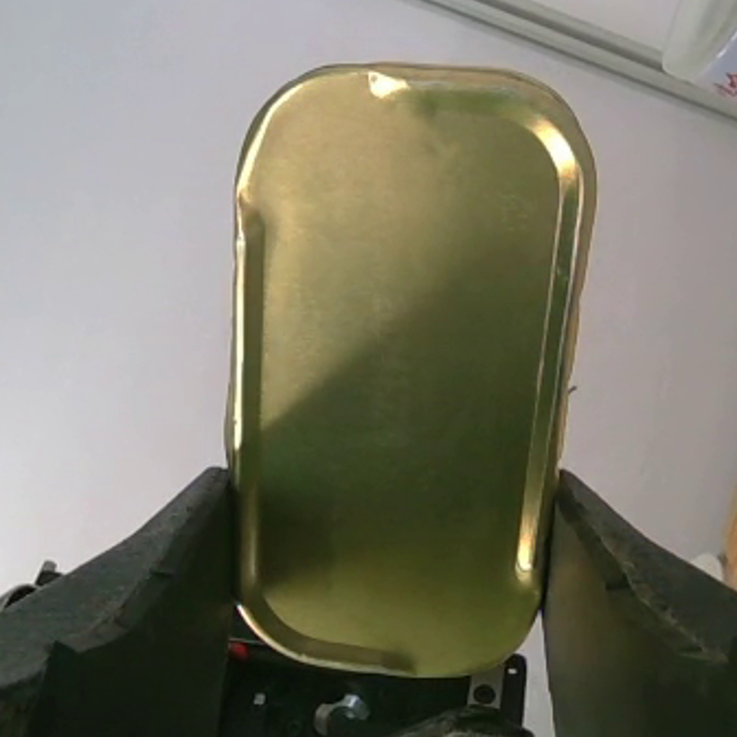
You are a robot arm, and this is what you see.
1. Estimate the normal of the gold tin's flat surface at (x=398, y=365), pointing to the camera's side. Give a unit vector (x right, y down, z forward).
x=-0.12, y=0.26, z=-0.96
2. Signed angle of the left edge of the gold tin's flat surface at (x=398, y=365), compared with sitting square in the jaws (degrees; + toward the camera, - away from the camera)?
-5
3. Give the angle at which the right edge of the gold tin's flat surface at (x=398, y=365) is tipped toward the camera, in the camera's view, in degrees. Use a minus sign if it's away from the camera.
5
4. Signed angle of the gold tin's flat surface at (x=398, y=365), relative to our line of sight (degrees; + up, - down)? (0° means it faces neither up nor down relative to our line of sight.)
-15
